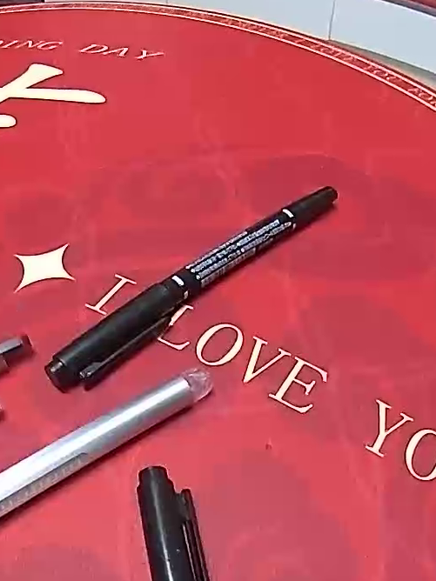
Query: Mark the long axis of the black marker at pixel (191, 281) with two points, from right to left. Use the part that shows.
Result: (334, 189) and (53, 383)
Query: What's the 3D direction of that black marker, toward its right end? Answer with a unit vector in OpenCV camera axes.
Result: [0.68, -0.50, 0.53]
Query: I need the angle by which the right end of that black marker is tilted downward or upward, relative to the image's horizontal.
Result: 35 degrees upward.
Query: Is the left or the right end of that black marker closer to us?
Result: The left end.
